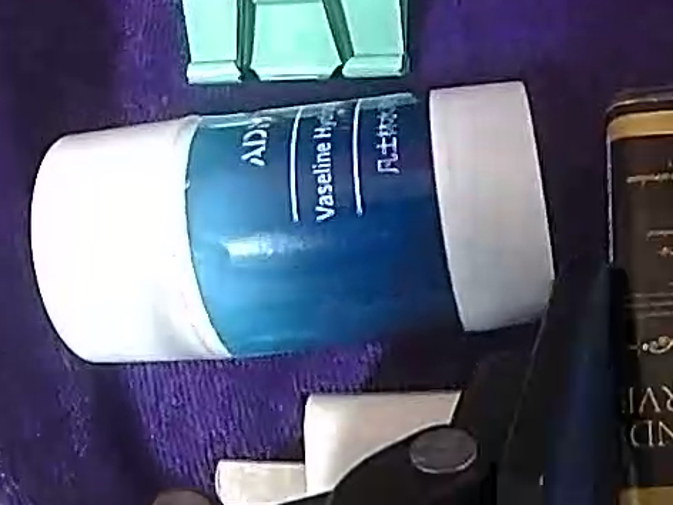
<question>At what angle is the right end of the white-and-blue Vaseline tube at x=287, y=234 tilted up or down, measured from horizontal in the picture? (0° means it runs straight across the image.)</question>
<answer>up by 5°</answer>
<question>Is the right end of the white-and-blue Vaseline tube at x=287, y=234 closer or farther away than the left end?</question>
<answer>closer</answer>
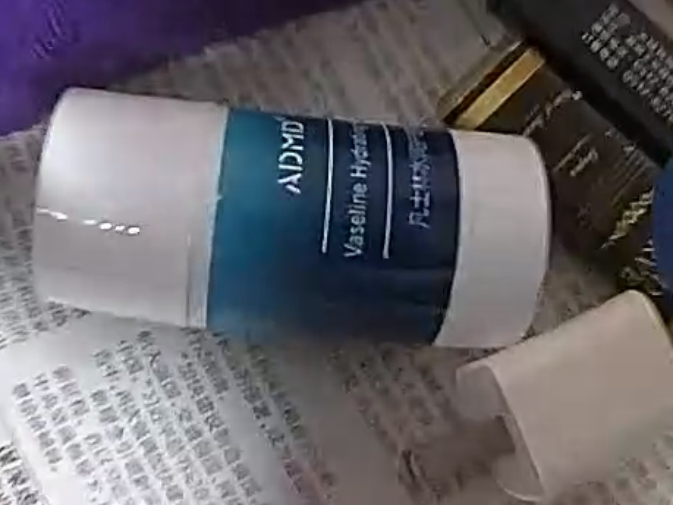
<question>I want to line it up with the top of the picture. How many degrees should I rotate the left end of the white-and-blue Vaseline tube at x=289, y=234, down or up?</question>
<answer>turn it down by 8°</answer>
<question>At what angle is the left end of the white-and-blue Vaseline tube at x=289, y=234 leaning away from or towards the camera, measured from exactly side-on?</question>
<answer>towards by 3°</answer>
